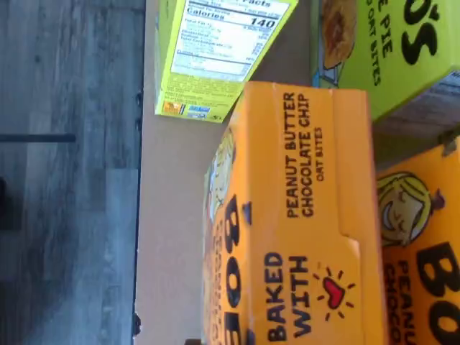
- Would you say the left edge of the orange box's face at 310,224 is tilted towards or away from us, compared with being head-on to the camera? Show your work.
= Normal (right, down, forward): x=0.15, y=-0.23, z=-0.96
Result: towards
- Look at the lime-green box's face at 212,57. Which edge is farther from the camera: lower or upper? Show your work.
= Normal (right, down, forward): x=-0.05, y=0.97, z=-0.25
Result: lower
